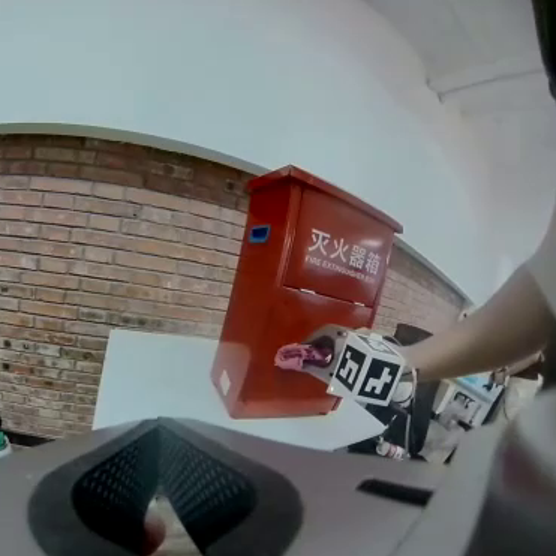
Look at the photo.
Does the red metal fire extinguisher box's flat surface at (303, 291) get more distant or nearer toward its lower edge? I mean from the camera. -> more distant
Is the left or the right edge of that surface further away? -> right
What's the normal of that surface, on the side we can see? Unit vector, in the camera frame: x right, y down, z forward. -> [0.53, 0.14, -0.84]
